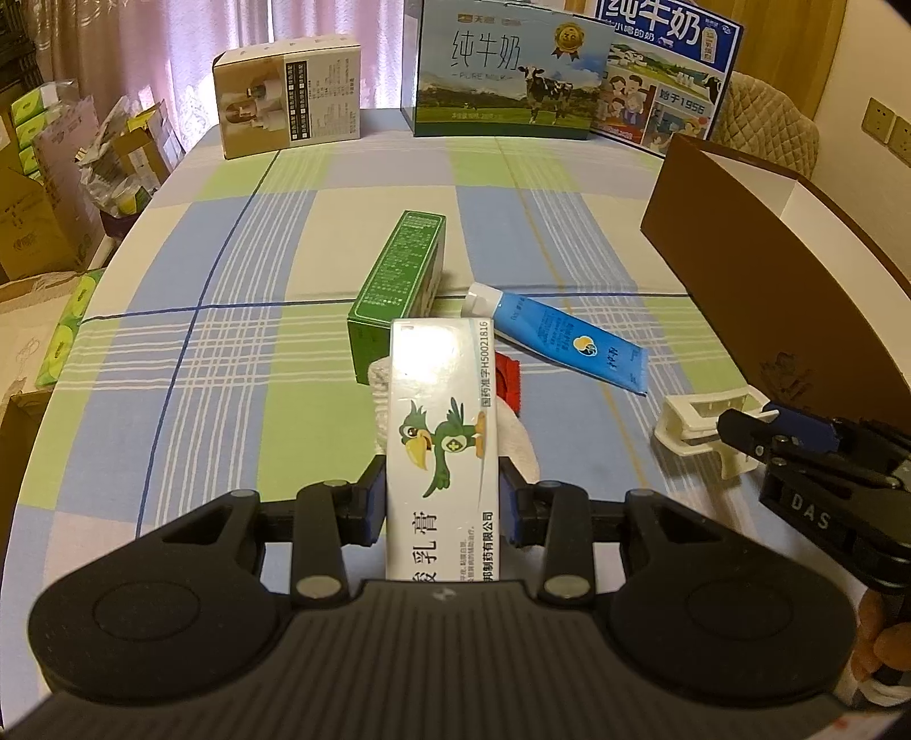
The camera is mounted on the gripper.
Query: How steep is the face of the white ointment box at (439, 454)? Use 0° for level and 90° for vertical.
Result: 20 degrees.
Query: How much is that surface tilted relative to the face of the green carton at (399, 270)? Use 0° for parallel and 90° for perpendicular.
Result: 20 degrees.
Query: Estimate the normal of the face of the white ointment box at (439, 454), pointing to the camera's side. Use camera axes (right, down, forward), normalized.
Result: x=0.01, y=-0.31, z=-0.95
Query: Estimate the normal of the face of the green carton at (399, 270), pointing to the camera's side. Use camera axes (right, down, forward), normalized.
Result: x=0.11, y=-0.61, z=-0.79
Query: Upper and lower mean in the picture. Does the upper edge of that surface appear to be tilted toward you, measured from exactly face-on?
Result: Nope.
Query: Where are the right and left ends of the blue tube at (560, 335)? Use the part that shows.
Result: (651, 381) and (467, 293)
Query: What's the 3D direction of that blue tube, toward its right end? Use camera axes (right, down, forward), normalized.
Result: x=0.91, y=0.40, z=0.04
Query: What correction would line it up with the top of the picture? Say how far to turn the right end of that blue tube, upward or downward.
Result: Turn it 26 degrees upward.
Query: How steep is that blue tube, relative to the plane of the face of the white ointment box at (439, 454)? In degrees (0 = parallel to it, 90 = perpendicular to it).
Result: 9 degrees.
